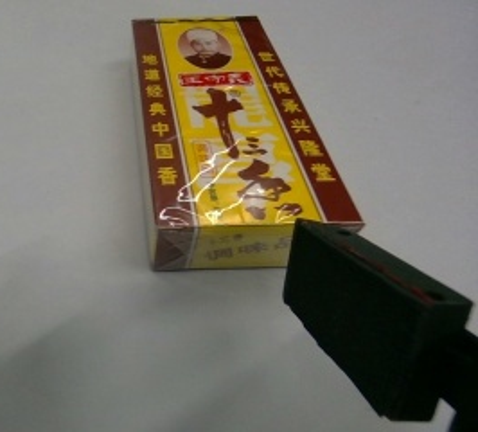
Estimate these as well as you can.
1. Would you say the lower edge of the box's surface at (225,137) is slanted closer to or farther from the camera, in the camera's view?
Closer
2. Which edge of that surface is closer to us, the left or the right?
Left
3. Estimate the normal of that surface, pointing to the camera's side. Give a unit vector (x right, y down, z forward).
[0.24, -0.60, -0.76]
